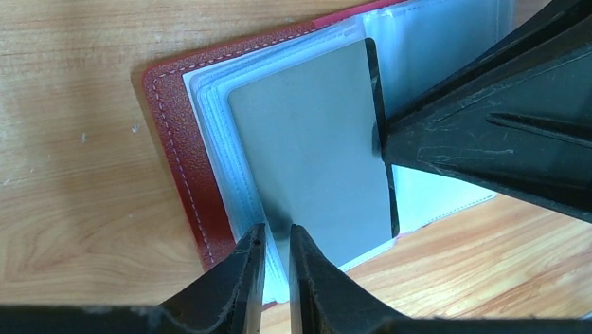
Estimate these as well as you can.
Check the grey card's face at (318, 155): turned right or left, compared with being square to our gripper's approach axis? Right
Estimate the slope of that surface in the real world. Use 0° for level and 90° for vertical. 3°
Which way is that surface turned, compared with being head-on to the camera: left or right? Right
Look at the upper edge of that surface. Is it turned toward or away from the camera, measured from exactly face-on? Toward the camera
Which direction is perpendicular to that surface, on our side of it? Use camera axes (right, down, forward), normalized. (0.45, 0.27, -0.85)
